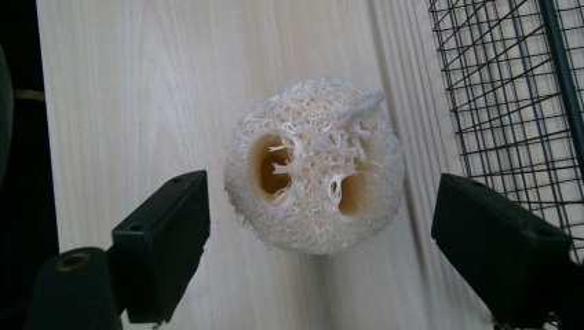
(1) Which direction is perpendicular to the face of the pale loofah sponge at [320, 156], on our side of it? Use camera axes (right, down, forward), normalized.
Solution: [-0.07, 0.05, -1.00]
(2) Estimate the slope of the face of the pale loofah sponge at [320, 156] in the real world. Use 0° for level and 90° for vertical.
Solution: 9 degrees
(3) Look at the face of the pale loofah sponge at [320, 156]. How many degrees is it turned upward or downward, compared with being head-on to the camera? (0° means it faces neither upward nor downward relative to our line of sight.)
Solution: 1 degree downward
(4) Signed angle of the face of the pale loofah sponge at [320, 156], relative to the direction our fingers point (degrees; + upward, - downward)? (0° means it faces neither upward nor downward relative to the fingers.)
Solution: 15
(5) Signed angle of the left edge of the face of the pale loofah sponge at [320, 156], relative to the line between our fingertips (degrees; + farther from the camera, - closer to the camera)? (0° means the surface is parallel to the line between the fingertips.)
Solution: 4
